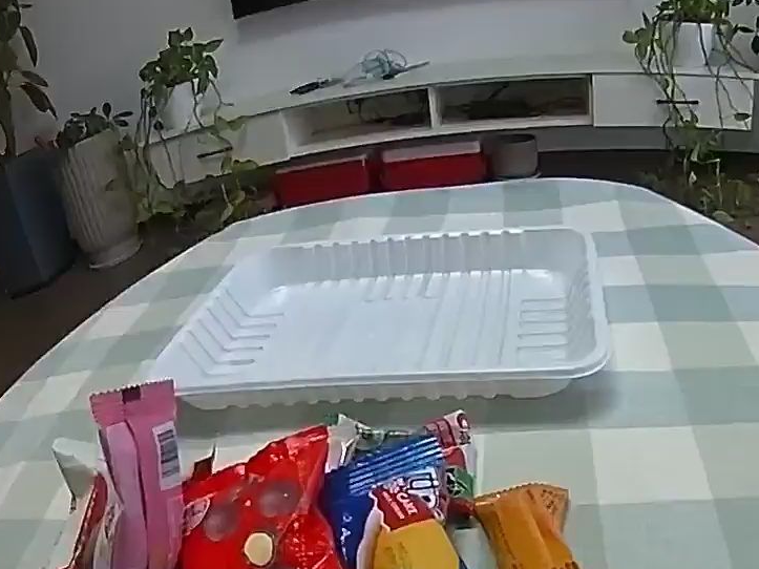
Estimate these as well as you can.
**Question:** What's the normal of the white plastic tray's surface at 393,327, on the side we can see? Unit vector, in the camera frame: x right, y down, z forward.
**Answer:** [-0.17, -0.89, -0.43]

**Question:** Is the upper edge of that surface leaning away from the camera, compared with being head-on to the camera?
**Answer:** yes

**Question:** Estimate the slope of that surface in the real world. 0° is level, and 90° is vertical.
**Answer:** 1°

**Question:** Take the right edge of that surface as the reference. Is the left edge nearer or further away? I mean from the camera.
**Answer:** further away

